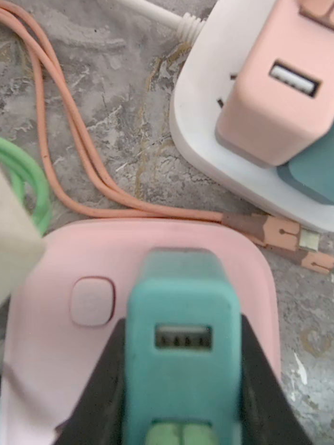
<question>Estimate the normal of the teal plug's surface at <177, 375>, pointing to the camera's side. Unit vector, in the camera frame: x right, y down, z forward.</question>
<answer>(-0.04, 0.08, -1.00)</answer>
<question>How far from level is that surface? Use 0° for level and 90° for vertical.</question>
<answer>6°</answer>
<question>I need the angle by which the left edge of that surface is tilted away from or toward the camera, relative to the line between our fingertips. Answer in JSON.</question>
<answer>{"direction": "away", "degrees": 2}</answer>
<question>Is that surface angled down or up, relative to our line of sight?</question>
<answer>down</answer>
